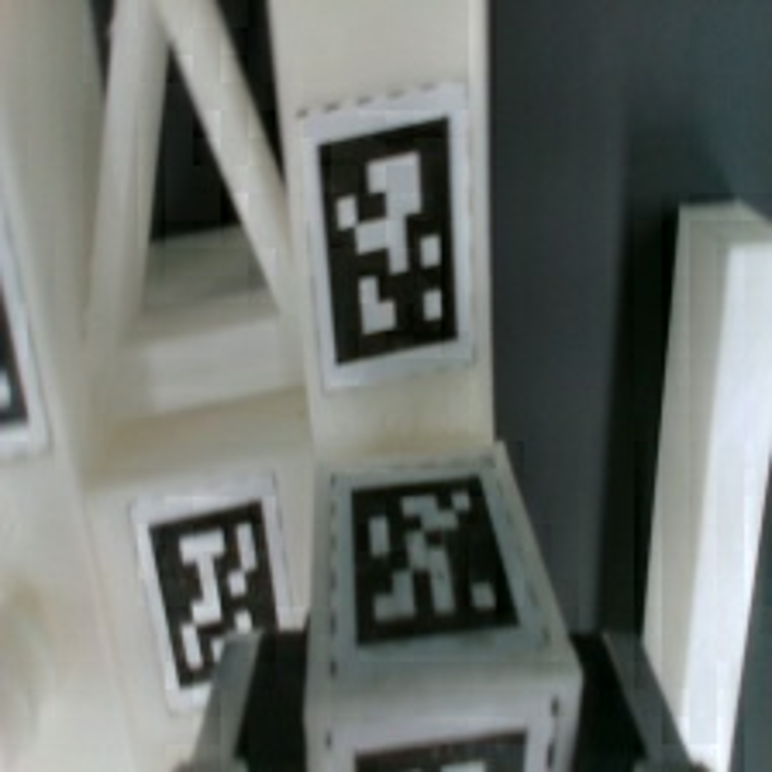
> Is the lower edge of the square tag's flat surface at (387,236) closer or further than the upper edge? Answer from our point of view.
Further.
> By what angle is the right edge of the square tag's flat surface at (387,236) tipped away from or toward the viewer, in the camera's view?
0°.
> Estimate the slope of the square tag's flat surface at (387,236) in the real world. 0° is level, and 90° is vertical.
2°.
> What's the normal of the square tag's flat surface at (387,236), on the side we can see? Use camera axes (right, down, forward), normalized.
x=0.00, y=0.35, z=-0.94
